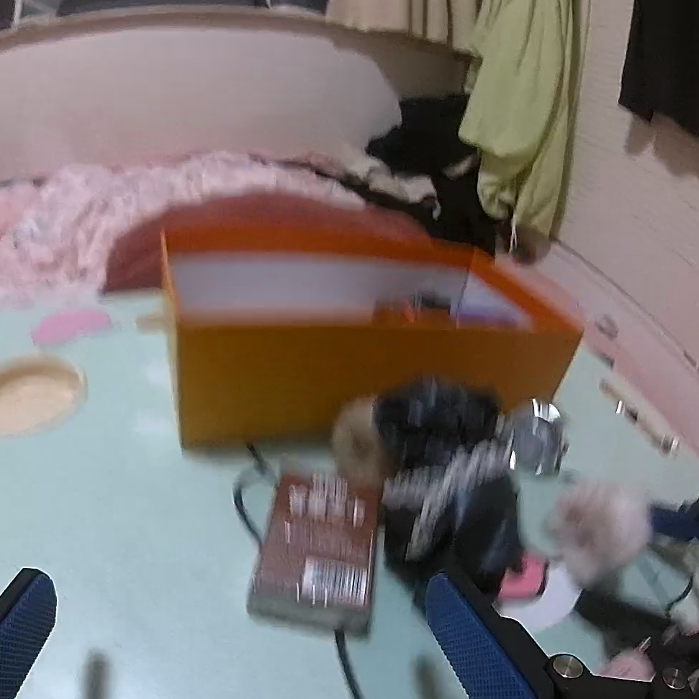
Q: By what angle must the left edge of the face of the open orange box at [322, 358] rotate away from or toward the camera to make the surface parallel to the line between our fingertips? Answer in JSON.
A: {"turn": "away", "degrees": 9}
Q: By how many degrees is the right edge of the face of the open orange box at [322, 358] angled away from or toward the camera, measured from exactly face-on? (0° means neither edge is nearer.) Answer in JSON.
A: {"direction": "away", "degrees": 21}
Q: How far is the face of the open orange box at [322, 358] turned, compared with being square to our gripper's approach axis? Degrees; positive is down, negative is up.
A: 29
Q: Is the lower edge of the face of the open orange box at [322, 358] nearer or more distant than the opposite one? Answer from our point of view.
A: more distant
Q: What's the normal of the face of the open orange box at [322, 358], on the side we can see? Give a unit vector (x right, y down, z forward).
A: [0.35, 0.54, -0.77]
